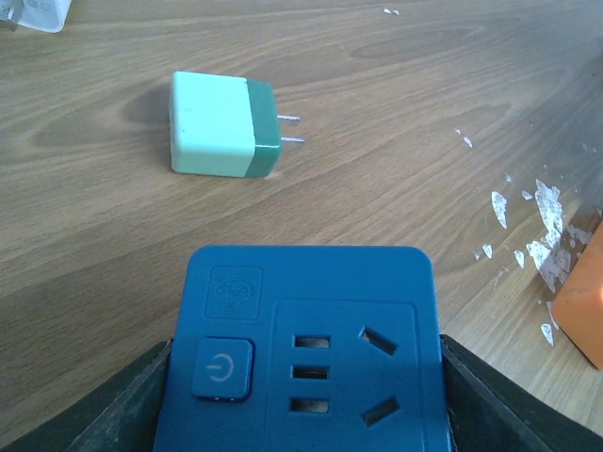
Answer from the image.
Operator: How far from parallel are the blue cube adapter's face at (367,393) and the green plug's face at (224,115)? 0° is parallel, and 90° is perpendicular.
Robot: 23°.
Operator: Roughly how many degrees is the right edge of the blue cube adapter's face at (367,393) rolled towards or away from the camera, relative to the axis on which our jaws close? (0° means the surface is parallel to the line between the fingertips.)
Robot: 3° towards the camera.
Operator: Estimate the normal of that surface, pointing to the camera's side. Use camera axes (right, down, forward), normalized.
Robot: x=-0.05, y=-0.43, z=-0.90
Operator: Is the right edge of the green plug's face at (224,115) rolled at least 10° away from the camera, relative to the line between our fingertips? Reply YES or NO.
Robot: YES
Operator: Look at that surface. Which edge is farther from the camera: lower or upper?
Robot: The upper edge.
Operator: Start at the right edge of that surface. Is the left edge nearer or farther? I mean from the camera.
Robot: Nearer.
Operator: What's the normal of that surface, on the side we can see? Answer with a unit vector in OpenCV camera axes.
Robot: x=0.33, y=-0.37, z=-0.87
